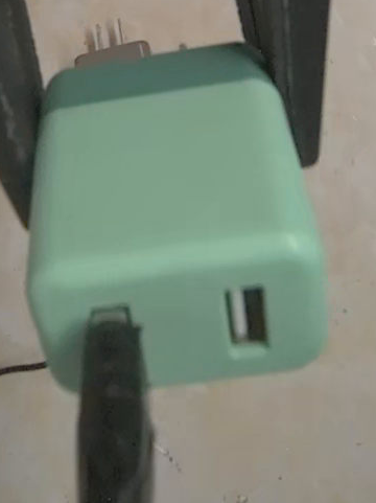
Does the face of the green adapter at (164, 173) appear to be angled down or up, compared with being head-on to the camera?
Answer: up
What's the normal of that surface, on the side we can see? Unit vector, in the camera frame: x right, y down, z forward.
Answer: x=-0.09, y=-0.55, z=-0.83
